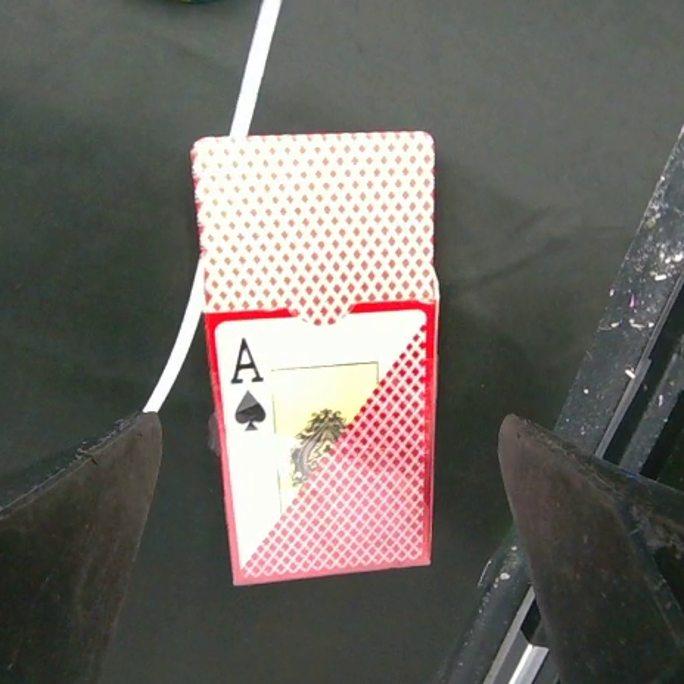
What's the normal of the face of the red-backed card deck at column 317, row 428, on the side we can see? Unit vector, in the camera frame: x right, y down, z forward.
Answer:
(0.12, 0.23, -0.97)
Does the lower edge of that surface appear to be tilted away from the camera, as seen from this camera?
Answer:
Yes.
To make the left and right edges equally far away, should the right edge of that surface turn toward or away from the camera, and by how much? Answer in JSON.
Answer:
{"turn": "toward", "degrees": 5}
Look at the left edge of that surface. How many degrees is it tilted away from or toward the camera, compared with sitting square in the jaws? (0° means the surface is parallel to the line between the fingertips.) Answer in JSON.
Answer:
{"direction": "toward", "degrees": 6}
